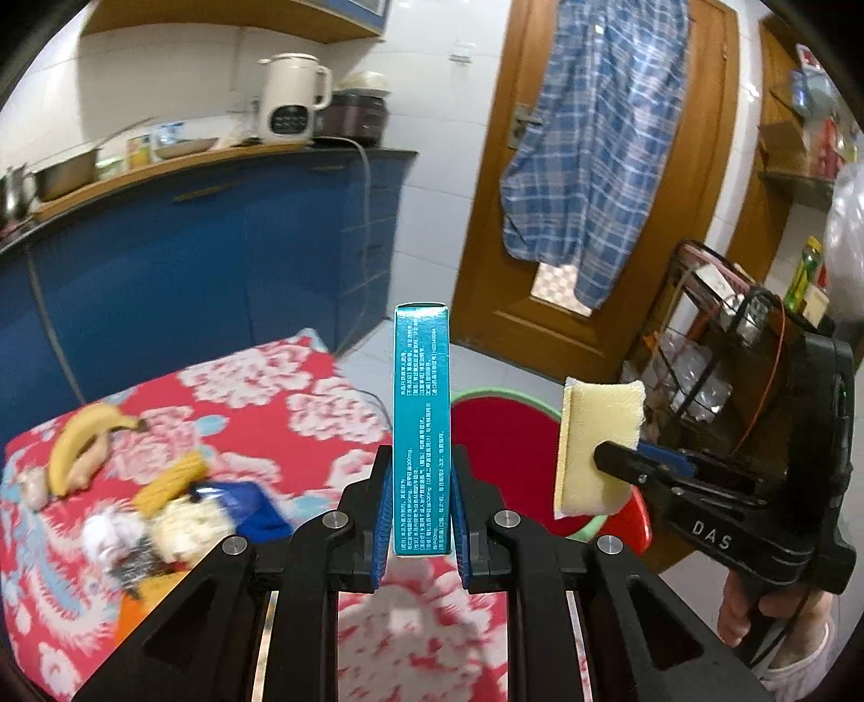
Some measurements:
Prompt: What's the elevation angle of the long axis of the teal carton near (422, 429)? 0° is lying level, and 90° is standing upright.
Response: 35 degrees

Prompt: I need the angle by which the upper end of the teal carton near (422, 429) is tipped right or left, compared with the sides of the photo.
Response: 0 degrees

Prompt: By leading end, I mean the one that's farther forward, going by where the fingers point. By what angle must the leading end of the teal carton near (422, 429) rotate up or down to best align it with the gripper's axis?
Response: turn it down by 58 degrees

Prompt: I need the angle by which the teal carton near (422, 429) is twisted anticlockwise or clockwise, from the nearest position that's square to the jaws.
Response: 0 degrees

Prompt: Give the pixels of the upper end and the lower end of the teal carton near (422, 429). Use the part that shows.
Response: (422, 303) and (422, 555)

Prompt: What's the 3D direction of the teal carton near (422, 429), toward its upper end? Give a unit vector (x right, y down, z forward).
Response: x=-0.01, y=-0.94, z=0.34

